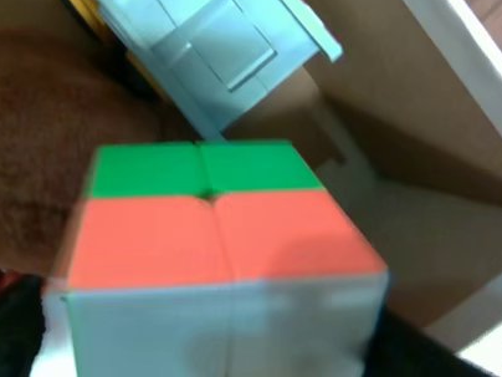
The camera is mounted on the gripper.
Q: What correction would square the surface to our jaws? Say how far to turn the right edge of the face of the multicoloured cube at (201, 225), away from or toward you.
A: 0 degrees
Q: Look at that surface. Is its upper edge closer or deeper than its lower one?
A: deeper
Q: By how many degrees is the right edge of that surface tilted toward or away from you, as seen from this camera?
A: away by 4 degrees
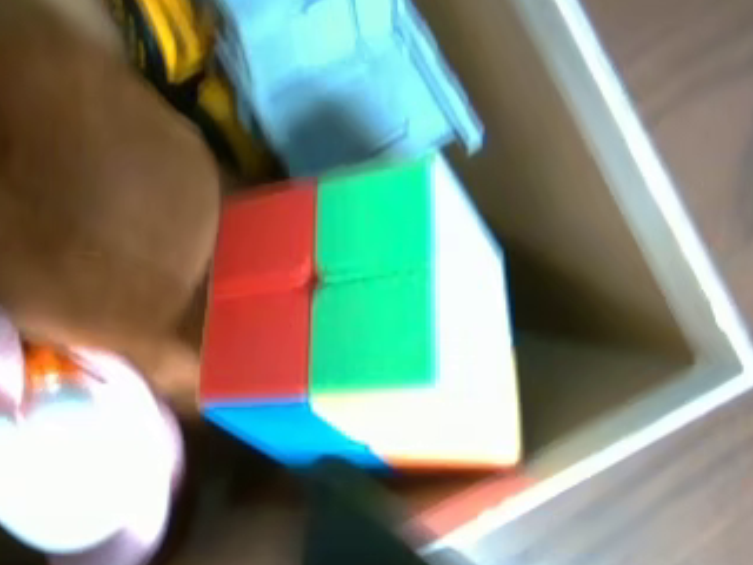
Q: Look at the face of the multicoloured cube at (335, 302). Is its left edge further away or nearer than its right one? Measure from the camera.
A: further away
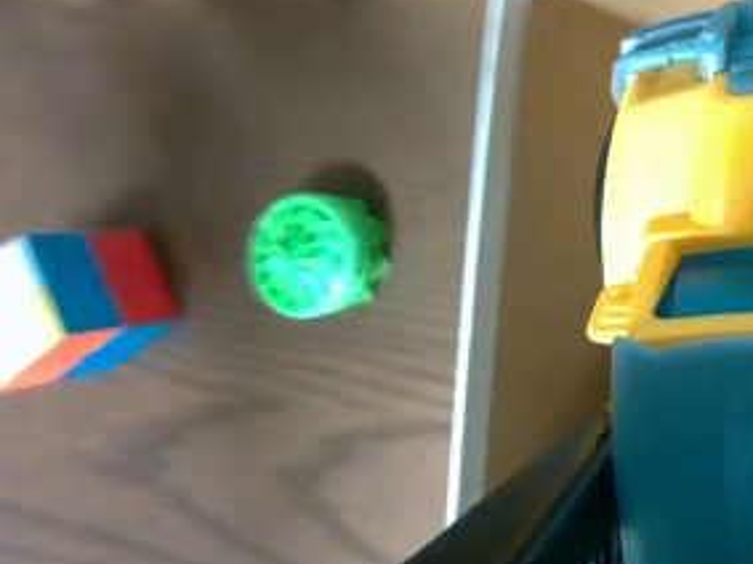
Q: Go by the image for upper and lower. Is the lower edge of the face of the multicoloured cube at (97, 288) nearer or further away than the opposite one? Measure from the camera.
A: nearer
